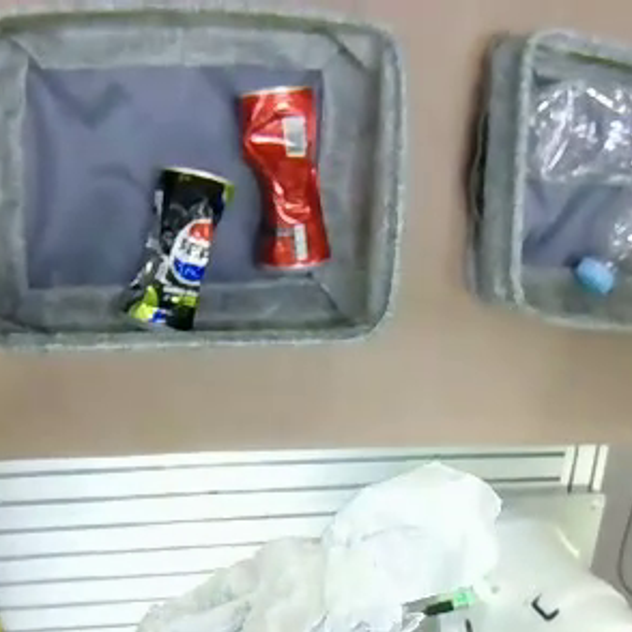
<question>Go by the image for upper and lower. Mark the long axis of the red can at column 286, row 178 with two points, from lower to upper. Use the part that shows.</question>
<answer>column 297, row 268 and column 275, row 87</answer>
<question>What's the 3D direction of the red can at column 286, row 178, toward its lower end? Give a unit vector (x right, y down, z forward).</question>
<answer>x=0.10, y=0.99, z=0.13</answer>
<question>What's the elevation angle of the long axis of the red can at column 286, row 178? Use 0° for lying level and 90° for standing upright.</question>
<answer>6°</answer>
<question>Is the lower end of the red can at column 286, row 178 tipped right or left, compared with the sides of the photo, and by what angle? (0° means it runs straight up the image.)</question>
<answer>7° right</answer>
